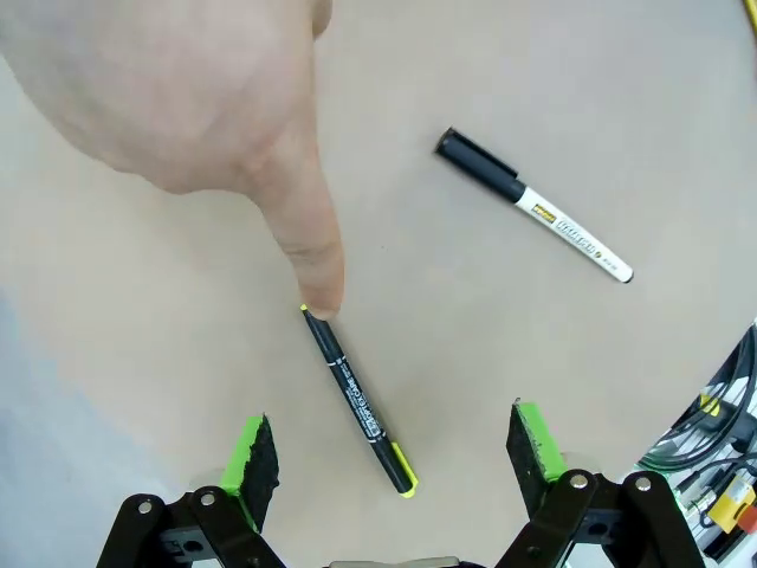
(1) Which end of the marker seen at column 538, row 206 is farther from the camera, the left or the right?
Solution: right
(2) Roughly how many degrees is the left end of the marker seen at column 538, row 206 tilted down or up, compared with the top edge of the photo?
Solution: up by 36 degrees
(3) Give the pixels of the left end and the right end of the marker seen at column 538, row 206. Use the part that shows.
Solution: column 440, row 139 and column 631, row 279
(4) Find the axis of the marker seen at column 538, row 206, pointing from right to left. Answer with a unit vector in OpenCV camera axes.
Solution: (-0.86, -0.49, -0.17)
